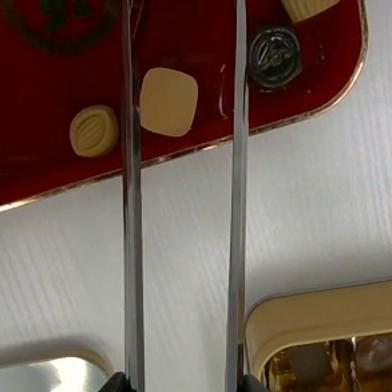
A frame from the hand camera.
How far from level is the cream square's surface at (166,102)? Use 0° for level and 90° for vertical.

1°

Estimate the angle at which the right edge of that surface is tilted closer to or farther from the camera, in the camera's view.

closer to the camera by 2°

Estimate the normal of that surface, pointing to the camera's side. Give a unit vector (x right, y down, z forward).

[0.01, 0.18, -0.98]

